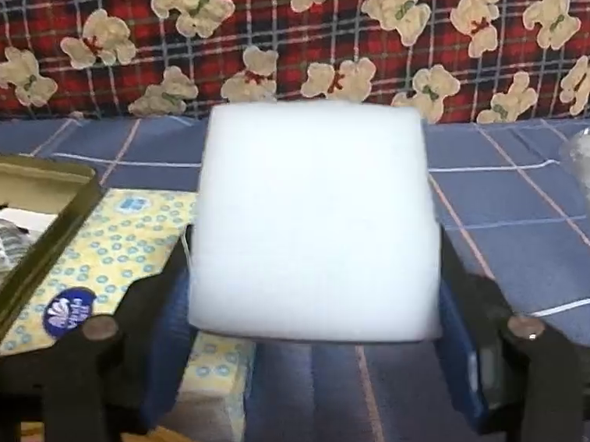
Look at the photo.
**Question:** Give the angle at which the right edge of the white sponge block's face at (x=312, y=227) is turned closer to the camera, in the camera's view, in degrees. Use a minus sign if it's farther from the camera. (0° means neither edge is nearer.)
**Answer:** 1

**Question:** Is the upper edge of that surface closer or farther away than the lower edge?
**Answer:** Farther away

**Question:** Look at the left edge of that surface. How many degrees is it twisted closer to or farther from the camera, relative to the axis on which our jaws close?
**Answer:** Farther by 1°

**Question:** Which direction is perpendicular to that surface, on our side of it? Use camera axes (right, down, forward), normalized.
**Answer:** (-0.04, -0.31, -0.95)

